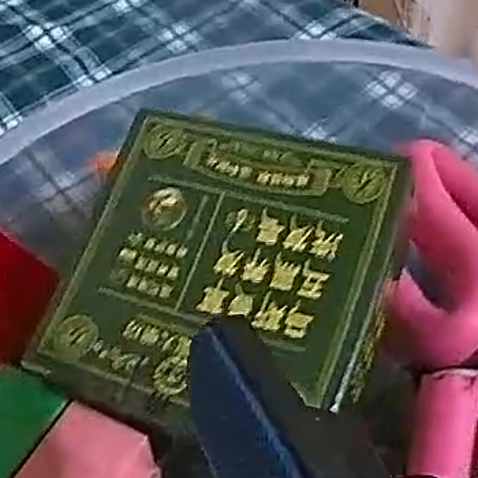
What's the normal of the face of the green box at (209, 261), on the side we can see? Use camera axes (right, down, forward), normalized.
x=-0.18, y=-0.41, z=-0.89
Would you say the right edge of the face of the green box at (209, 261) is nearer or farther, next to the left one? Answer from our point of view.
nearer
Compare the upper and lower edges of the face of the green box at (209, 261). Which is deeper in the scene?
the upper edge
